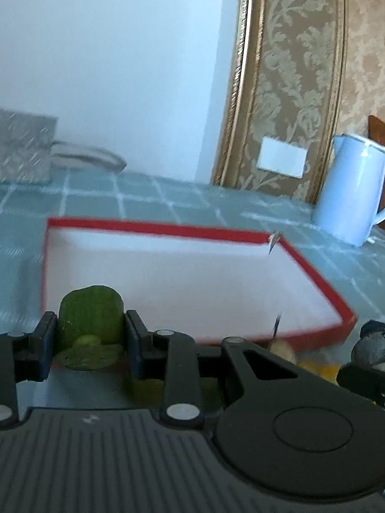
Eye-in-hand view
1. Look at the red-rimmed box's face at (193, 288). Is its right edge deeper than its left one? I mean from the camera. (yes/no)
Yes
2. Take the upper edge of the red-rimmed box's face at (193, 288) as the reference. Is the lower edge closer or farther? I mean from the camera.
Closer
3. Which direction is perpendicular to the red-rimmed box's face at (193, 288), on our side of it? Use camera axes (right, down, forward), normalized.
(0.28, -0.84, -0.47)
